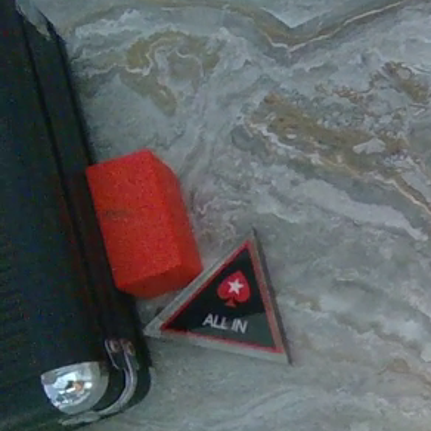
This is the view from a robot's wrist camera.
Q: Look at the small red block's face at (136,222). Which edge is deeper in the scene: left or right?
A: the left edge
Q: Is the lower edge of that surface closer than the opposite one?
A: yes
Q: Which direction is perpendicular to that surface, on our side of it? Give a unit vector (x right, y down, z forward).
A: x=-0.30, y=-0.31, z=-0.90
